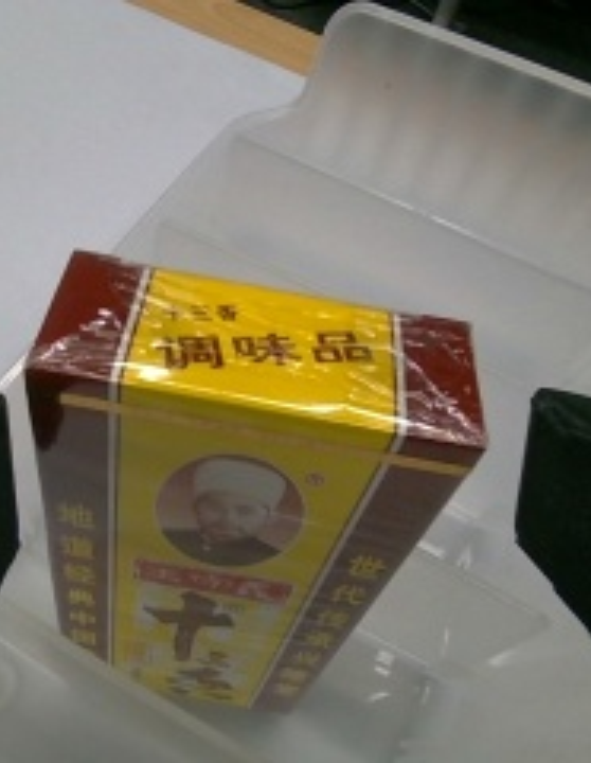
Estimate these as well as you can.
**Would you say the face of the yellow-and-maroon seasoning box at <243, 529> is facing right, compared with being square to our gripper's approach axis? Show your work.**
Normal (right, down, forward): x=-0.05, y=0.75, z=-0.66
Fingers: x=-0.12, y=-0.31, z=0.94
Result: no

